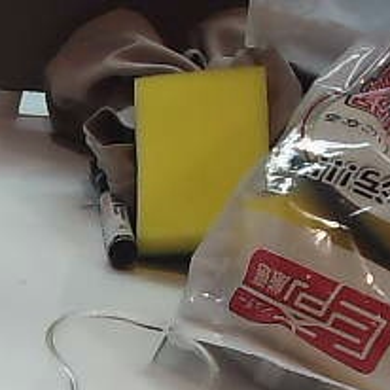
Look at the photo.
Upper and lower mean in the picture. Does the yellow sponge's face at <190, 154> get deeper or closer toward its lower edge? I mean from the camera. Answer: Closer
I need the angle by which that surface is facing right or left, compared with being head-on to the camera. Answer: Right by 2°
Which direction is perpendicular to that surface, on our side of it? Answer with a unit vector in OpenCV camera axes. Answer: [0.05, -0.39, -0.92]
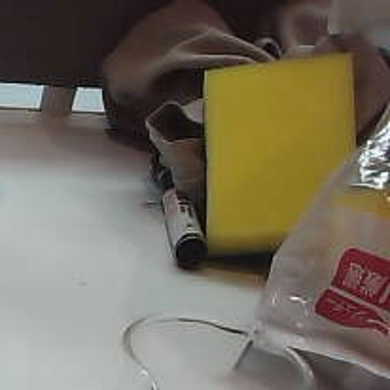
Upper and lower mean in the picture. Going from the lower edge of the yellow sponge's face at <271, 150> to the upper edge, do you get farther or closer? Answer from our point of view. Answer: Farther
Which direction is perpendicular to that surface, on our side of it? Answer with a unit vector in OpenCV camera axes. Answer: [0.01, -0.39, -0.92]
